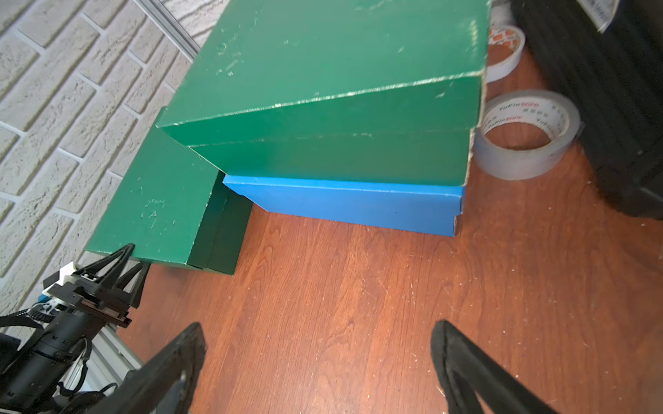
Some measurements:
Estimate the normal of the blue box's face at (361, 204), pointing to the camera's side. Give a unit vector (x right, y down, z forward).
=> x=-0.26, y=0.91, z=-0.32
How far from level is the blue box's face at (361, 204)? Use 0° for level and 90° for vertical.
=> 90 degrees.
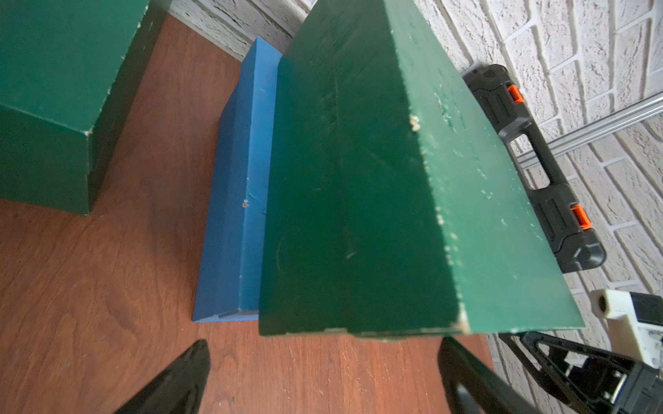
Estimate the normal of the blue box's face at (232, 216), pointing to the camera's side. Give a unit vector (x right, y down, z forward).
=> x=-0.75, y=-0.21, z=-0.62
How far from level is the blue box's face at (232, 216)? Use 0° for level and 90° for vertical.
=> 90 degrees.
